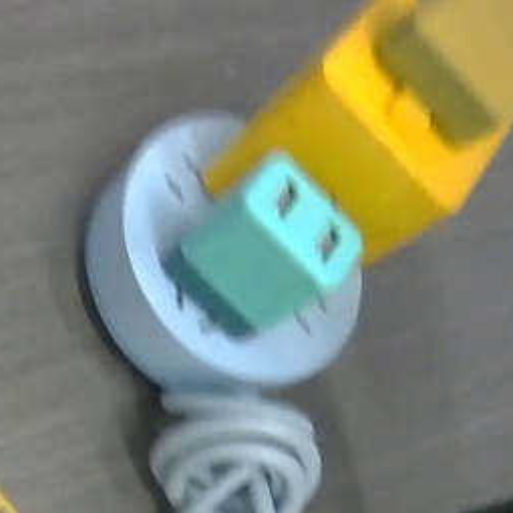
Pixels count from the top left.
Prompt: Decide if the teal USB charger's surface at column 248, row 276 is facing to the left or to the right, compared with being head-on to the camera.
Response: Left.

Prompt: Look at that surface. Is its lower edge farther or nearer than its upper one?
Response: Farther.

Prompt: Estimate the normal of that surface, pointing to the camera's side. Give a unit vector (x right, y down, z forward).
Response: x=-0.41, y=0.58, z=-0.70

